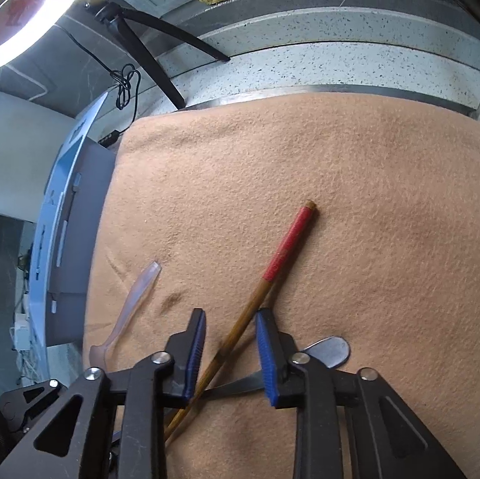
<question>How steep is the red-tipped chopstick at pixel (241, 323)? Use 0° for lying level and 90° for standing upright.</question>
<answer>1 deg</answer>
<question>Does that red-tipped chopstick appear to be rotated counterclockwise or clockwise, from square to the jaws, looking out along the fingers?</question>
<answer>clockwise</answer>
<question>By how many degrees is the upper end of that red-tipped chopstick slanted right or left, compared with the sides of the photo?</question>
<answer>32 deg right</answer>
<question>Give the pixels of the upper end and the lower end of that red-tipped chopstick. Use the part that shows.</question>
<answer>(310, 200) and (163, 437)</answer>
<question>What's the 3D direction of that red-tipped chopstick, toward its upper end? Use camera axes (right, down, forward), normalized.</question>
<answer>(0.48, -0.88, -0.03)</answer>
